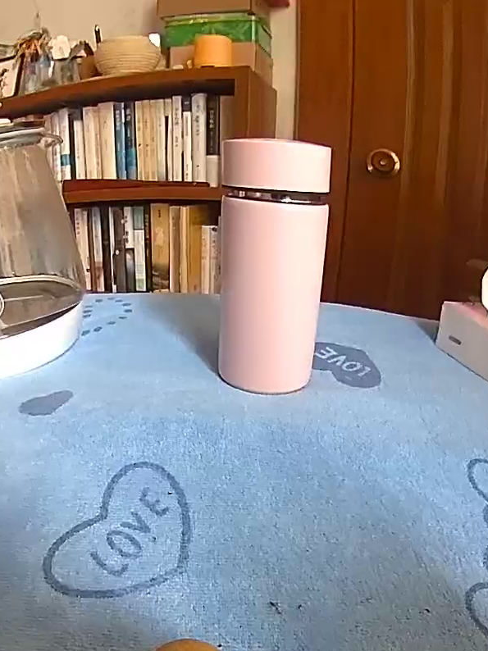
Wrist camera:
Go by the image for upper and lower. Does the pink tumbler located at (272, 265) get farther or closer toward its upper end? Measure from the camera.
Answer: closer
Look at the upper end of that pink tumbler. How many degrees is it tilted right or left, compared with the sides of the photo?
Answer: right by 5 deg
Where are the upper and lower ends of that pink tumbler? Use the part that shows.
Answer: (280, 138) and (260, 394)
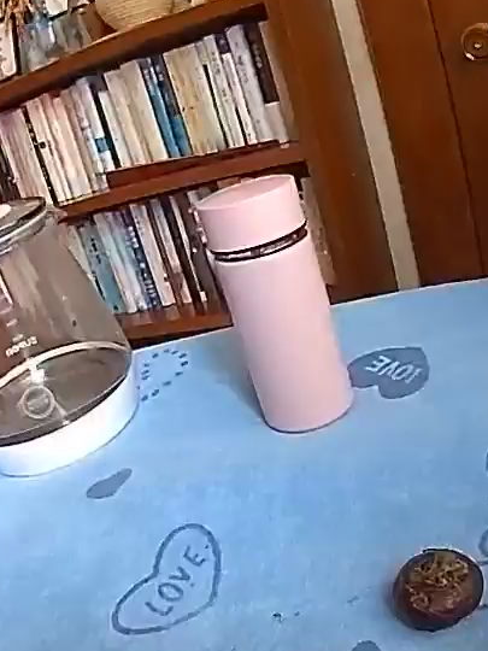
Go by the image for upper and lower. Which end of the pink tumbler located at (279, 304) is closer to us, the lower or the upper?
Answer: the upper end
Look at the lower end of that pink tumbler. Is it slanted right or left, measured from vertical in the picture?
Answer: right
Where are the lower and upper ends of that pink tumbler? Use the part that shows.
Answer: (318, 427) and (240, 181)
